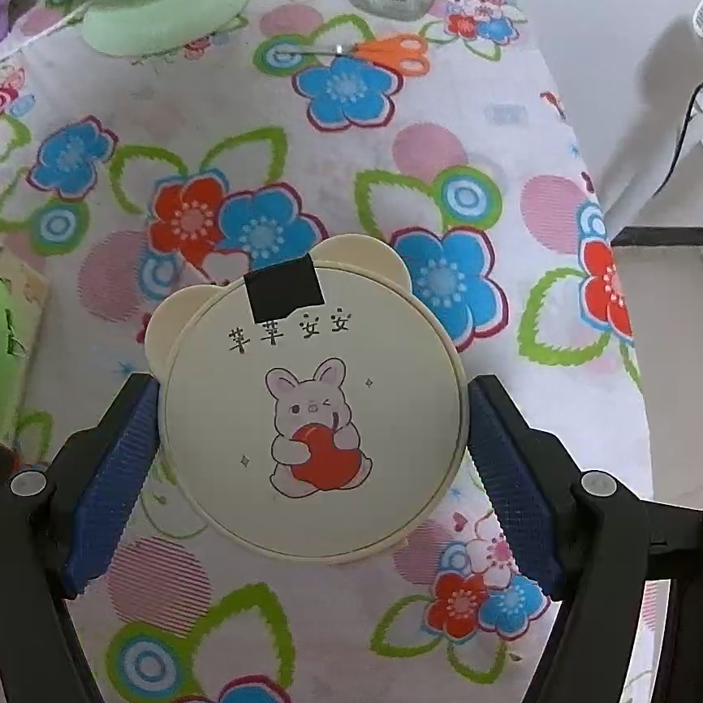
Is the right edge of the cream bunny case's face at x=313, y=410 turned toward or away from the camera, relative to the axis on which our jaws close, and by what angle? toward by 1 degree
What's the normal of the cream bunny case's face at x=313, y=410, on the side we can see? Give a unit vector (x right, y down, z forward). x=0.06, y=-0.19, z=-0.98
